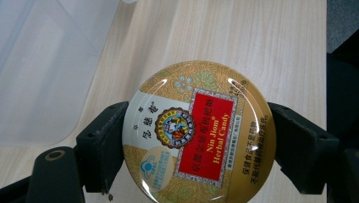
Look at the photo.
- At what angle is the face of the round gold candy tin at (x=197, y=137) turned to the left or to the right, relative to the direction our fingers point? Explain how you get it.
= Normal (right, down, forward): x=-0.02, y=-0.13, z=-0.99
Fingers: x=0.00, y=-0.30, z=0.95
Result: 1 degree left.
